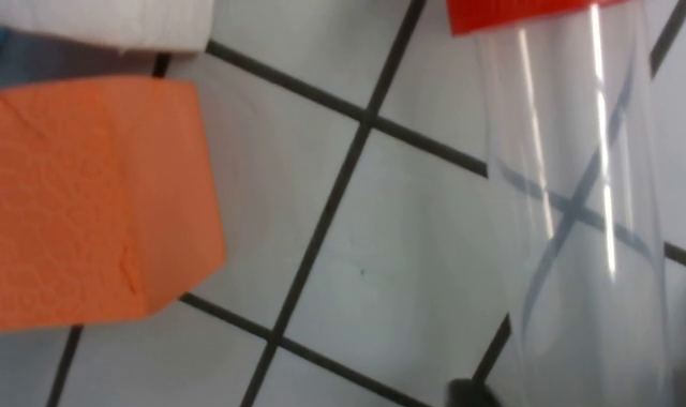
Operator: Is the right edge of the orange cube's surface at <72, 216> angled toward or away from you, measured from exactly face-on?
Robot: Toward
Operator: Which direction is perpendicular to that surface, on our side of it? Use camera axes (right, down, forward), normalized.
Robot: [-0.13, -0.01, -0.99]
